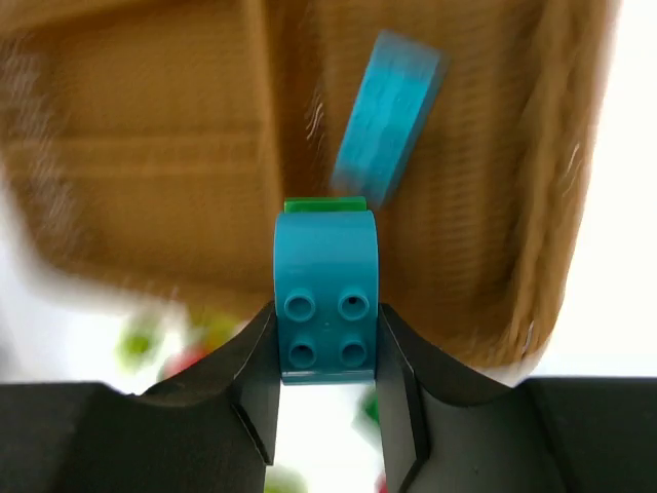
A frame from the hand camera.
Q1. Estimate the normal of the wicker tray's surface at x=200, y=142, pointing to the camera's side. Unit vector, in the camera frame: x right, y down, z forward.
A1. (-0.50, 0.29, -0.82)

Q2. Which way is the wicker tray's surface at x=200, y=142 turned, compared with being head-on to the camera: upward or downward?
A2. Down

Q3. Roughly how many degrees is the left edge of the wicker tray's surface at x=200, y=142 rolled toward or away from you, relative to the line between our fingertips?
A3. 29 deg away

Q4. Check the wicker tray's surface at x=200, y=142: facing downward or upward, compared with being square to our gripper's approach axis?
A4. Up

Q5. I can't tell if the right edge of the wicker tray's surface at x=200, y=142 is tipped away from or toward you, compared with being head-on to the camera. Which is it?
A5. Toward

